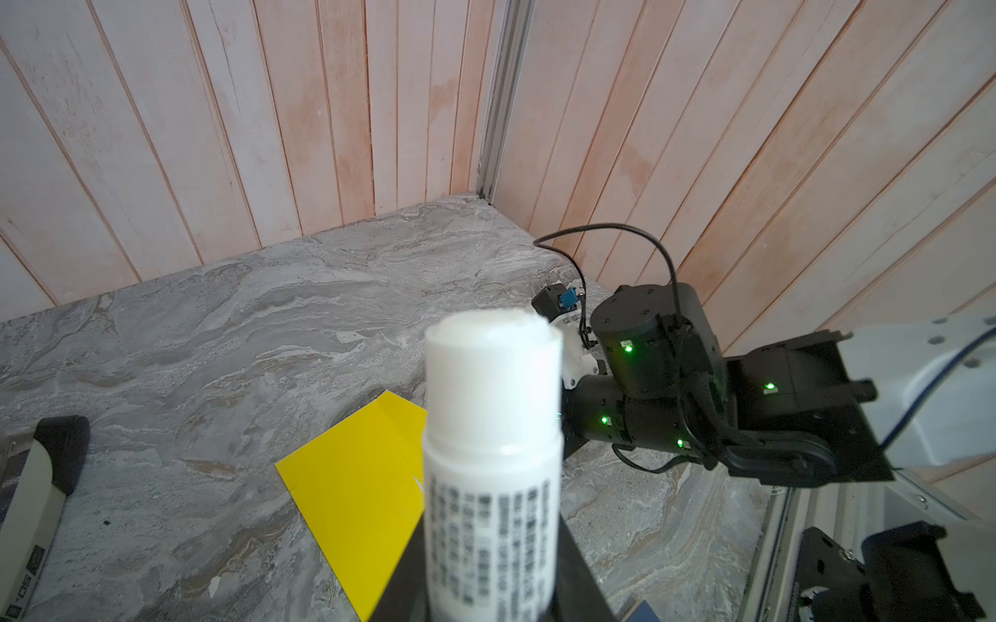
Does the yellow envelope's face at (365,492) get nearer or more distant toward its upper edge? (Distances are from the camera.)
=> more distant
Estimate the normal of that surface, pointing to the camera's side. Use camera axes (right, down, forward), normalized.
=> (0.20, -0.71, -0.68)
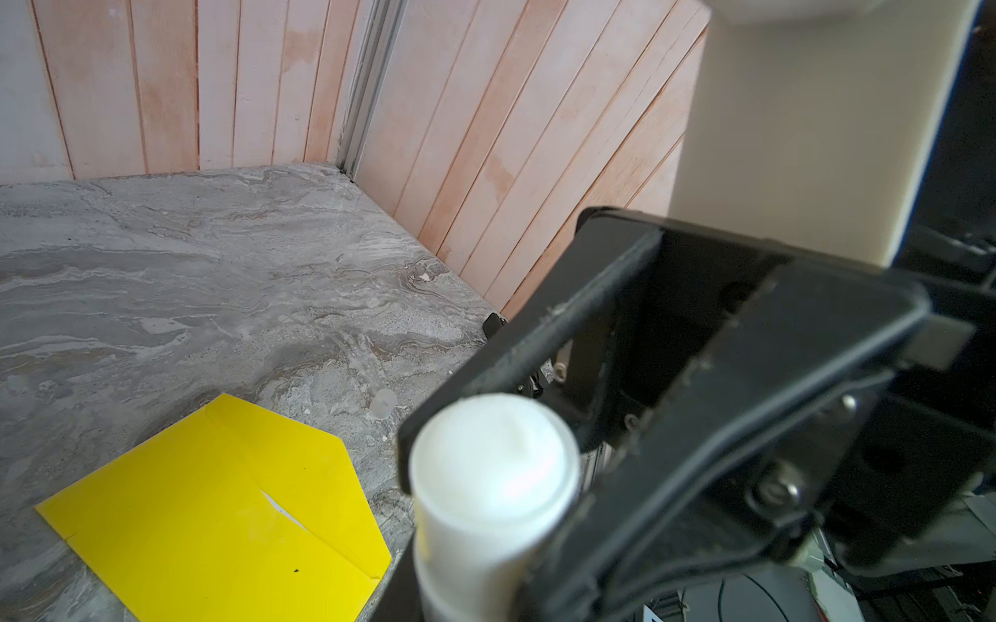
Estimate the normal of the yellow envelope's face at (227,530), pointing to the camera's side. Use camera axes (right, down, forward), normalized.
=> (0.50, -0.66, -0.56)
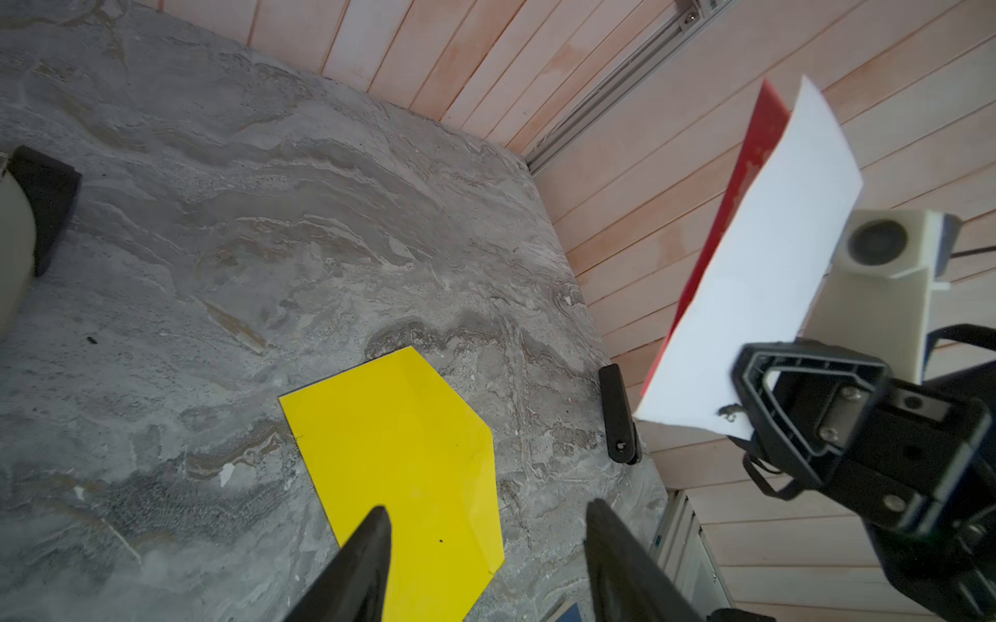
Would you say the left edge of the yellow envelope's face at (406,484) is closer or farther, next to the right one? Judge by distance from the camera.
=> closer
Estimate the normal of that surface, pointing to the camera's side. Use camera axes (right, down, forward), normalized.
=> (0.69, -0.40, -0.60)
